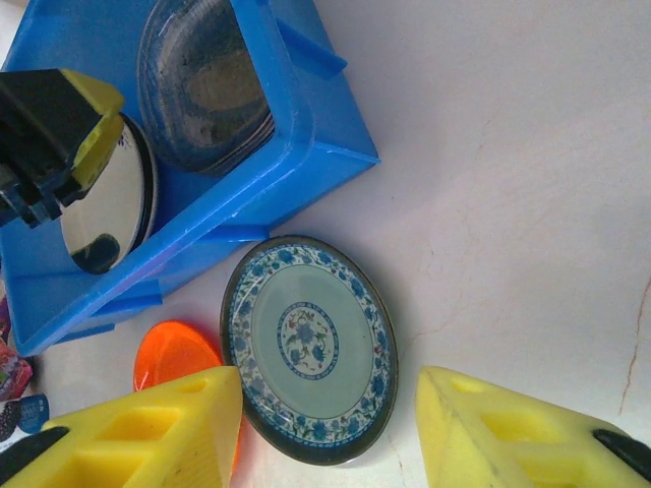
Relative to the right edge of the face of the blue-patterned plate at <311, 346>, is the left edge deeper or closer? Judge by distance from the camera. deeper
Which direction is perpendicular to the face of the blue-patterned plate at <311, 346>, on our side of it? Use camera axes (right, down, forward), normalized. x=-0.59, y=0.03, z=-0.81
